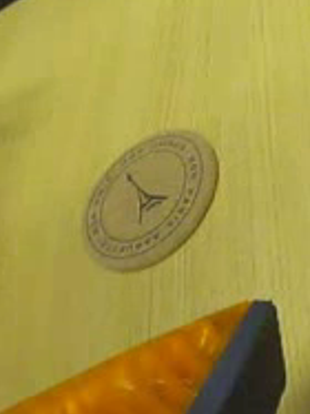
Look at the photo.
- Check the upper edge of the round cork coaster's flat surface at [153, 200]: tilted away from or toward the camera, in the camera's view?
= away
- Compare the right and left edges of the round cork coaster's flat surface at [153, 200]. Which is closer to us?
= right
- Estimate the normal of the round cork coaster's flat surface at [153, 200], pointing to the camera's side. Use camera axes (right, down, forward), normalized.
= [-0.66, -0.46, -0.59]
